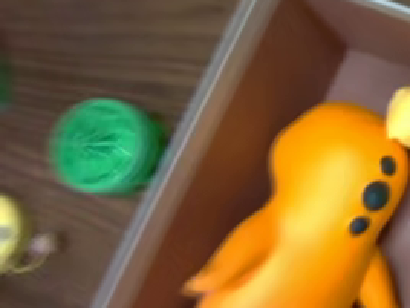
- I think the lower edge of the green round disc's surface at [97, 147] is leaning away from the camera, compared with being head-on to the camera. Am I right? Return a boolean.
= false
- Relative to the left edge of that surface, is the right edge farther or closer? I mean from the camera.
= closer
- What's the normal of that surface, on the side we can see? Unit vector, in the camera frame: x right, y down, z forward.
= [-0.57, -0.13, -0.81]
